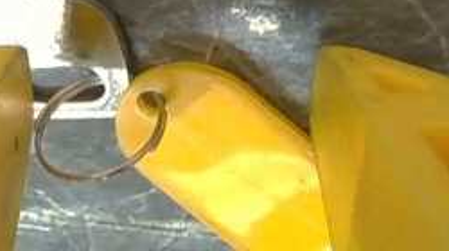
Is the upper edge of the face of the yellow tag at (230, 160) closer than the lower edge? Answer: Yes
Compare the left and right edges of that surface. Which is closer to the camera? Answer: Right
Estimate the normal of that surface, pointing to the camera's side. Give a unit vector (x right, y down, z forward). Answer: (-0.16, 0.62, -0.77)
